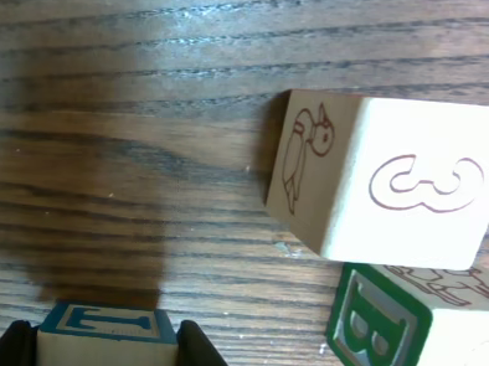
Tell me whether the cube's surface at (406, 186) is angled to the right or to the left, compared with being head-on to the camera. To the right.
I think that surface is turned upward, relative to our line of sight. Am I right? No.
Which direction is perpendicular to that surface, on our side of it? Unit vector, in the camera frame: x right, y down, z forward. (0.32, 0.25, -0.91)
